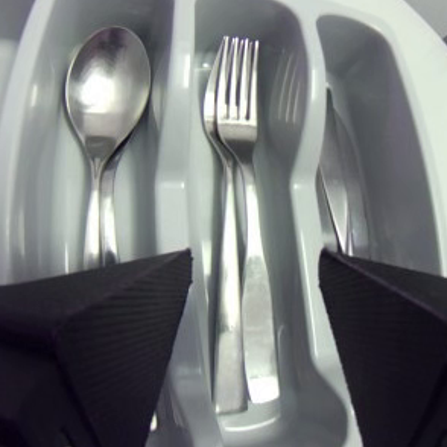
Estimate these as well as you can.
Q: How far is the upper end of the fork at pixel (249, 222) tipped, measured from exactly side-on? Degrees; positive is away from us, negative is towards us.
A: 8
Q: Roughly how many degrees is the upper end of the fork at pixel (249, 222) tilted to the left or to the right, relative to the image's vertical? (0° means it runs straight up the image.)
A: 5 degrees left
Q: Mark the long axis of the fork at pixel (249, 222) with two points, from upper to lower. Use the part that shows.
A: (234, 40) and (266, 402)
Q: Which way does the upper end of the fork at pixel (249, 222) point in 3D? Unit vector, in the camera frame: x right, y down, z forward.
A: (-0.07, -0.99, 0.11)
